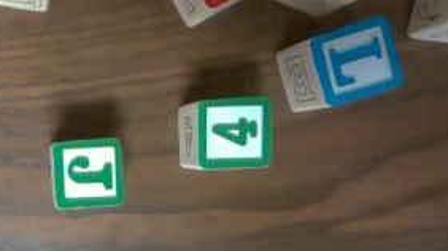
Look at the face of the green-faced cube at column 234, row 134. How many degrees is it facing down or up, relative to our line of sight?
1° up
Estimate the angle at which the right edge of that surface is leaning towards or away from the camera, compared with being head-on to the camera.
19° away
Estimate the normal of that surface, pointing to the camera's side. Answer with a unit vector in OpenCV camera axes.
x=0.31, y=-0.03, z=-0.95
